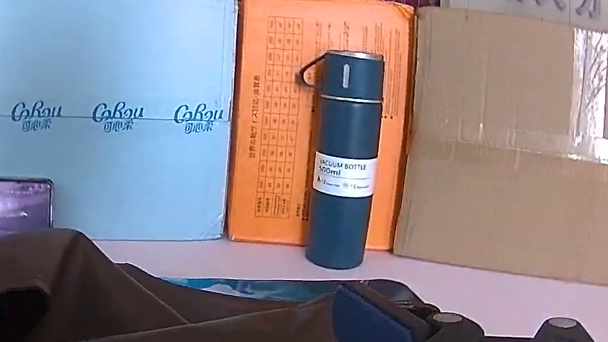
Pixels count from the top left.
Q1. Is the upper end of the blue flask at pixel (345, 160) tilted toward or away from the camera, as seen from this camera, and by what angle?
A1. toward the camera by 10°

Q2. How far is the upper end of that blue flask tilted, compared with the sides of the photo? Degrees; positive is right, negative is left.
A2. 4

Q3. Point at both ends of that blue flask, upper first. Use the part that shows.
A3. (350, 51) and (335, 269)

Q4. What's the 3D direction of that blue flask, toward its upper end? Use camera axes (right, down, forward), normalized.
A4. x=0.06, y=-0.98, z=-0.18

